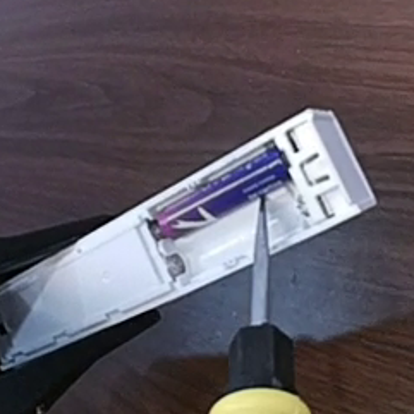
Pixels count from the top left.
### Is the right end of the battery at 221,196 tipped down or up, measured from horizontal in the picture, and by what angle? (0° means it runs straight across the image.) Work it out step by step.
Ends: right 286,161; left 156,231
Result: up by 28°

